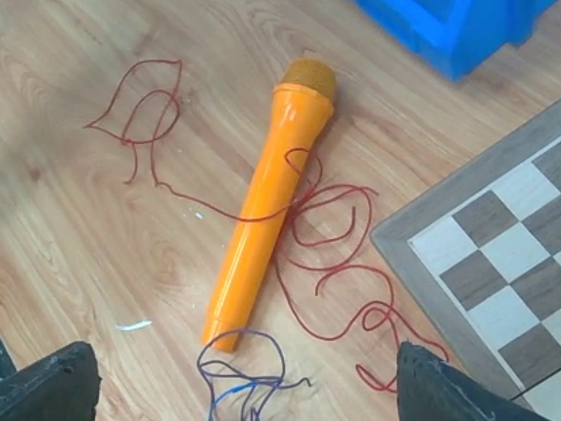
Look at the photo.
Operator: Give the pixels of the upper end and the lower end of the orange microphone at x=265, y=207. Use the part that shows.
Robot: x=316, y=60 and x=216, y=346
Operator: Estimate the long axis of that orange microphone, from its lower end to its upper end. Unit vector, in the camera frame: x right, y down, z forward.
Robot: (0.32, -0.92, 0.22)
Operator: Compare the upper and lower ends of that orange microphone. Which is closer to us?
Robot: the lower end
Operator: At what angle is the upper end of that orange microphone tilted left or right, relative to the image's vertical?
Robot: right by 19 degrees
